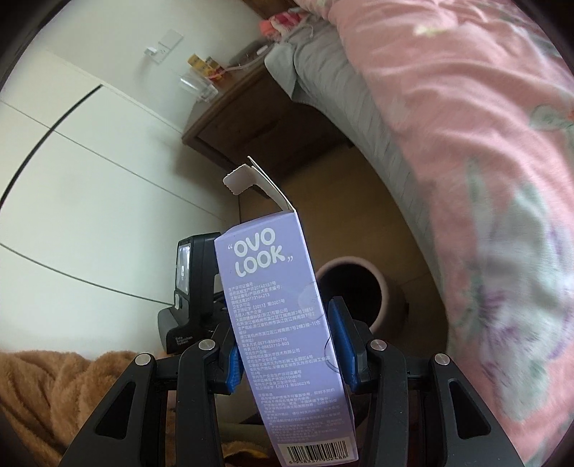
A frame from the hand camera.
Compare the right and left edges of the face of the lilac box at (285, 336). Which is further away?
left
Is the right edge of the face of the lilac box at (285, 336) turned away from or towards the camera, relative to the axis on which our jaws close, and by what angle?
10° towards
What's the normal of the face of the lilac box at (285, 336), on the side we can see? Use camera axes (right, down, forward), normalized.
[-0.18, -0.18, -0.97]
